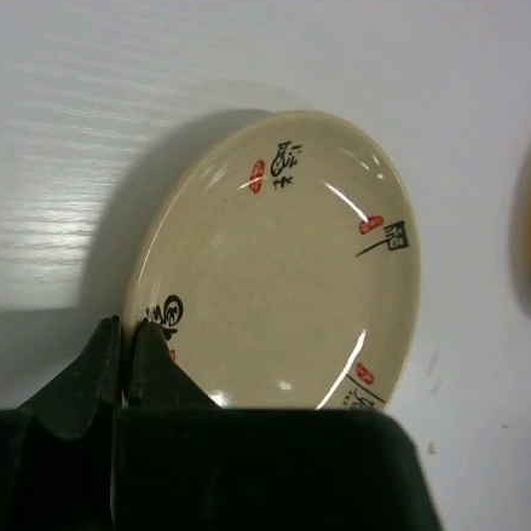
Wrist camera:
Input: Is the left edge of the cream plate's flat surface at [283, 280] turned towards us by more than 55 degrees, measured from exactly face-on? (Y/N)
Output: N
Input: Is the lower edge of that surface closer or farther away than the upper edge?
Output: farther away
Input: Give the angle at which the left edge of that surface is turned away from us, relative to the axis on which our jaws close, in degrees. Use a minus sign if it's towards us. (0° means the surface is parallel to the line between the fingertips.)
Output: -29
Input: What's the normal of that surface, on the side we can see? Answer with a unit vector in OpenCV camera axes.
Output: [0.67, 0.16, -0.73]
